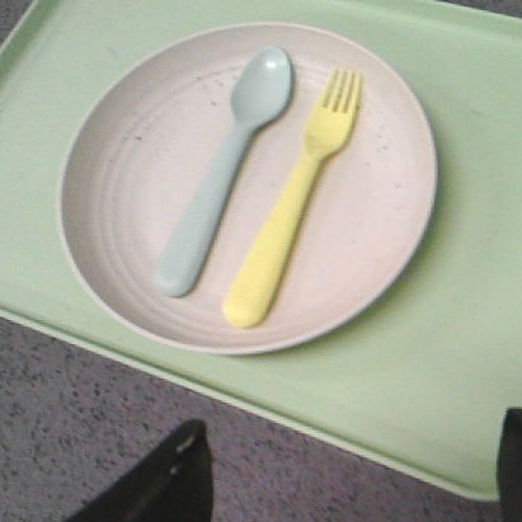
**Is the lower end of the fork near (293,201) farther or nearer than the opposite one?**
nearer

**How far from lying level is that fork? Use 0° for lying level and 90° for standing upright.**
2 deg

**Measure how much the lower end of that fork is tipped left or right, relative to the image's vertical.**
left by 25 deg

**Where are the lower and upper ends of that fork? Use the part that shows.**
(235,326) and (353,71)

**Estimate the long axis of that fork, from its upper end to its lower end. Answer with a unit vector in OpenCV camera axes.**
[-0.39, 0.85, -0.35]

